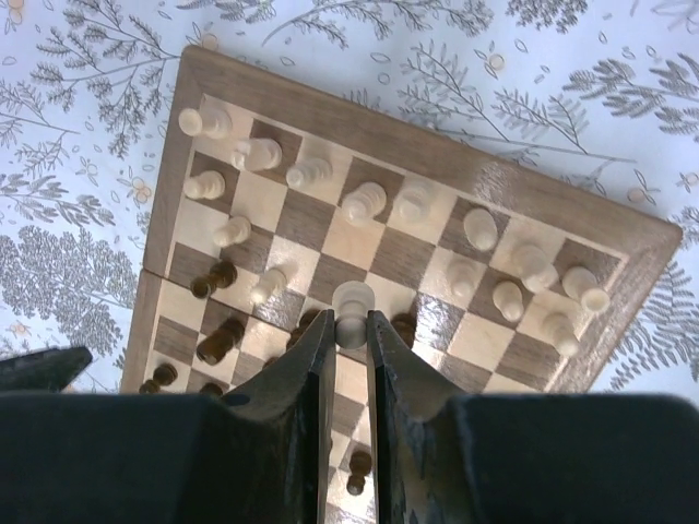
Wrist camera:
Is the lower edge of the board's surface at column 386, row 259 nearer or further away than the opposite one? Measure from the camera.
further away
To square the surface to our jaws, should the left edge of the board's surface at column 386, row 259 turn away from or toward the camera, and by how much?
turn it 11 deg toward the camera
